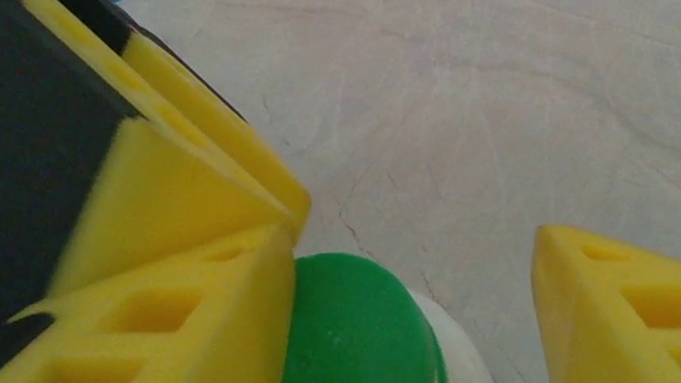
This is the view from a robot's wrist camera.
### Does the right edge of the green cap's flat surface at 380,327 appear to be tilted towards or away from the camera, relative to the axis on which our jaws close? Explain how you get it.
Normal (right, down, forward): [-0.31, -0.60, -0.74]
Line between the fingertips: [0.99, 0.00, -0.12]
Result: Towards

